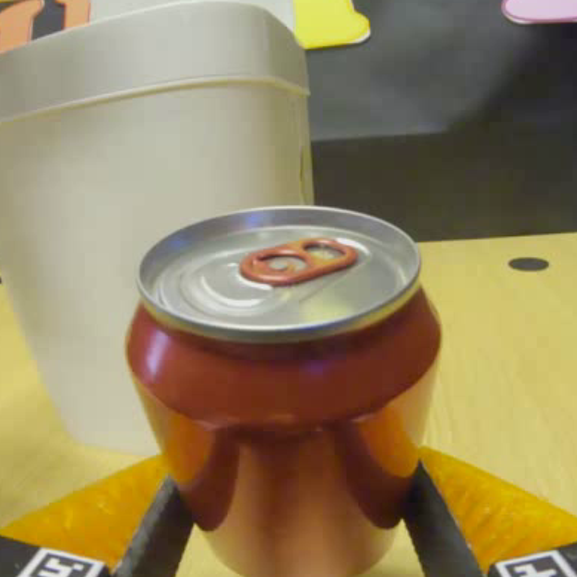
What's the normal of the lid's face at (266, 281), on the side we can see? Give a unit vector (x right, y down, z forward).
[-0.06, -0.81, -0.58]

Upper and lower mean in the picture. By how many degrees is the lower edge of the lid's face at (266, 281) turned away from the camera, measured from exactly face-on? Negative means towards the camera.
-55

